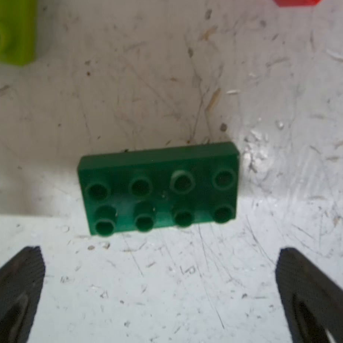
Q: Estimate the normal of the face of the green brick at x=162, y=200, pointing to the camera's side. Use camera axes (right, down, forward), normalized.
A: [0.10, 0.52, -0.85]
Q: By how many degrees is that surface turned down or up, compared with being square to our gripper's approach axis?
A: up by 6°
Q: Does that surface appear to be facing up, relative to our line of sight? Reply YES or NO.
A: NO
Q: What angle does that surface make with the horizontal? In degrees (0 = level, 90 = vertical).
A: 2°
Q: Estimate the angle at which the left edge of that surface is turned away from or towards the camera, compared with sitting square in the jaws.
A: towards by 3°
